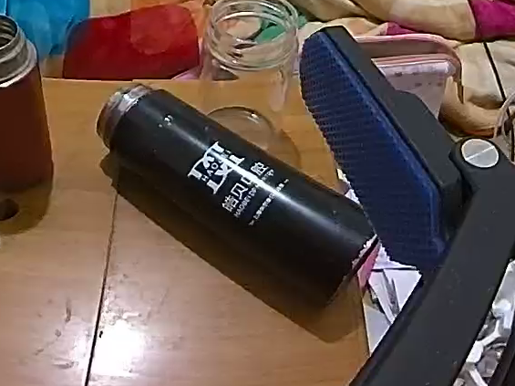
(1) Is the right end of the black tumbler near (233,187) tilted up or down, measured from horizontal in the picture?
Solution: down
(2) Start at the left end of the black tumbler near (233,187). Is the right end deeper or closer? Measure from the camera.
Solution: closer
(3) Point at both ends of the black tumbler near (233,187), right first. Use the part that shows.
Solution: (358,267) and (110,98)
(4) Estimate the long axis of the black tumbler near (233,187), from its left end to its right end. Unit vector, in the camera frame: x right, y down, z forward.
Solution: [0.78, 0.56, -0.28]
